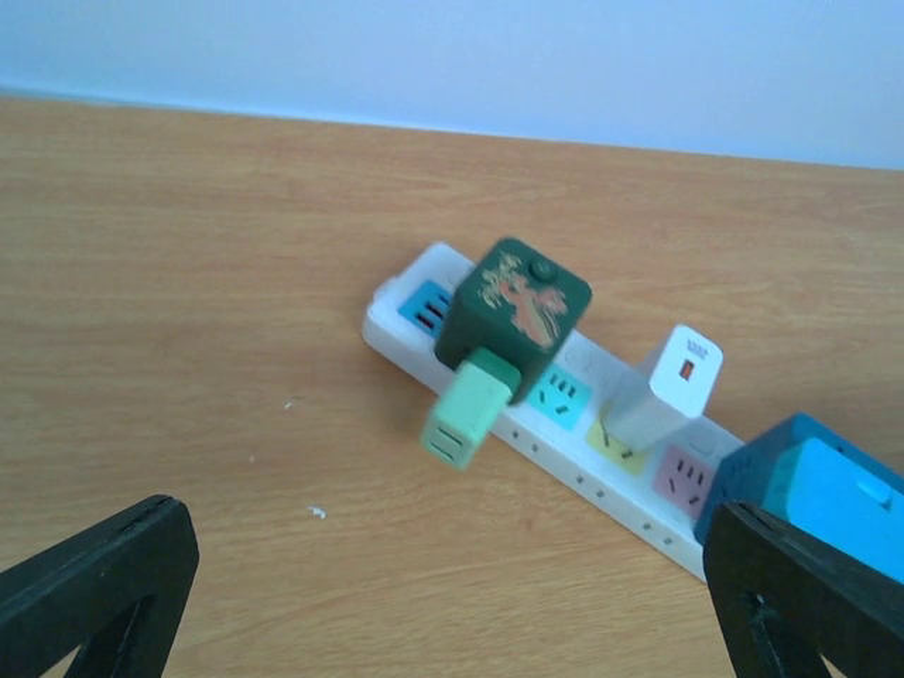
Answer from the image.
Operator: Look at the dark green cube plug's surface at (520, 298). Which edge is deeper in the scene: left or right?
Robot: The right edge
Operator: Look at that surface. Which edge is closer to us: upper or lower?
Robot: The lower edge
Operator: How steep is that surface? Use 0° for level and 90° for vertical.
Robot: 2°
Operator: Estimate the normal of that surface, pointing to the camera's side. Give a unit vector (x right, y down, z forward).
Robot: x=0.20, y=-0.54, z=-0.82
